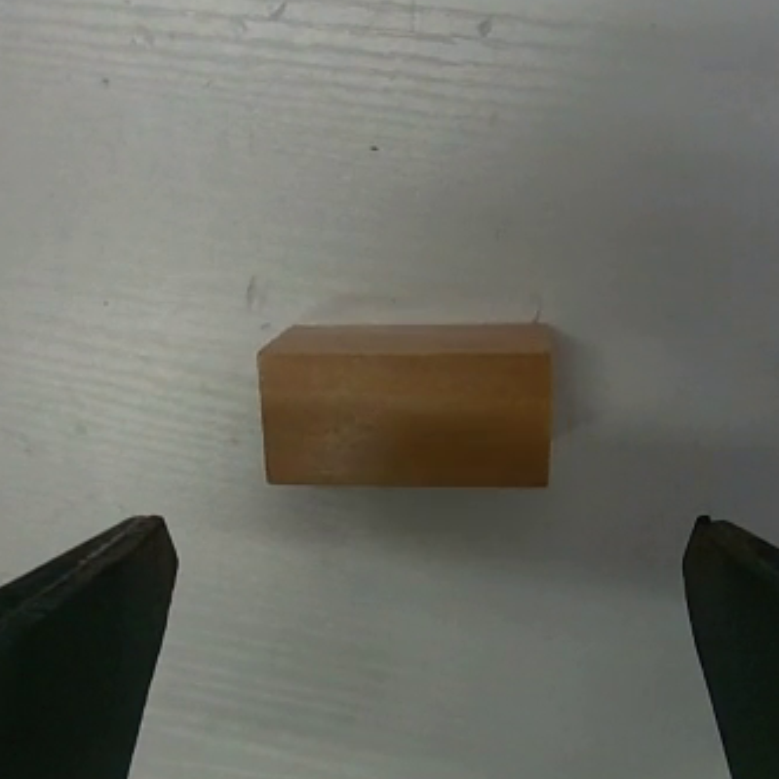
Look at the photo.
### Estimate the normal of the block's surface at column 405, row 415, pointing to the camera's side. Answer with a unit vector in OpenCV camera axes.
[-0.12, 0.25, -0.96]

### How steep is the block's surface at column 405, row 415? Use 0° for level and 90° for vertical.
1°

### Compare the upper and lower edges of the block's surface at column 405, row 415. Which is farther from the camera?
The lower edge

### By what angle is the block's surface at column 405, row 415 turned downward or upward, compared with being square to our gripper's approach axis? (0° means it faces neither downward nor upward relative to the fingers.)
33° upward

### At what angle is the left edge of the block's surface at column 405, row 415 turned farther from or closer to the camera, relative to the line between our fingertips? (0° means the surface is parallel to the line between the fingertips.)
4° farther from the camera

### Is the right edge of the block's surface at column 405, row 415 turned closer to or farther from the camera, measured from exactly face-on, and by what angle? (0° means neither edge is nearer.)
6° closer to the camera

